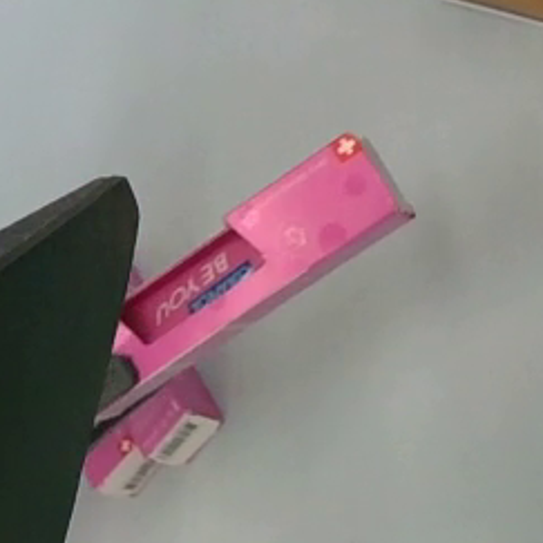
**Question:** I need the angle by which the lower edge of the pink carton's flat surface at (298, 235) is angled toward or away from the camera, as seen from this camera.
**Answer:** 2 degrees toward the camera

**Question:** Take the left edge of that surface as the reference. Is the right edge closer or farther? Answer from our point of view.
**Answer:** Closer

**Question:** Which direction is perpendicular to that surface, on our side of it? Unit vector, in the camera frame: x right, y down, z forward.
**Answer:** (-0.32, 0.00, -0.95)

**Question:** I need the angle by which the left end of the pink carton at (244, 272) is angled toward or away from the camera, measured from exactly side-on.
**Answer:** 21 degrees away from the camera

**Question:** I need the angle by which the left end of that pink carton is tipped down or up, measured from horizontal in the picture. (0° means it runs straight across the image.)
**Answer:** 37 degrees down

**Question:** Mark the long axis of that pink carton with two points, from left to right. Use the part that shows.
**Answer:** (91, 388) and (384, 166)

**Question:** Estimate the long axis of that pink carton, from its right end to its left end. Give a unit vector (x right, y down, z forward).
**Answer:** (-0.76, 0.57, 0.32)

